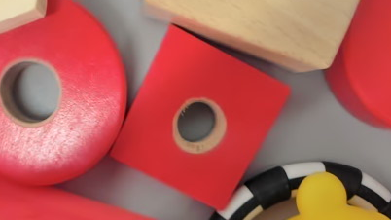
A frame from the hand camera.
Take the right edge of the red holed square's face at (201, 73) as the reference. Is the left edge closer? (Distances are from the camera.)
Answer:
yes
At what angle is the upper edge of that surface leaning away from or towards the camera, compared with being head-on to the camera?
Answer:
0 degrees
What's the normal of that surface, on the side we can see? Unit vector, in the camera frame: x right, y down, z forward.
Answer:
x=0.14, y=0.06, z=-0.99
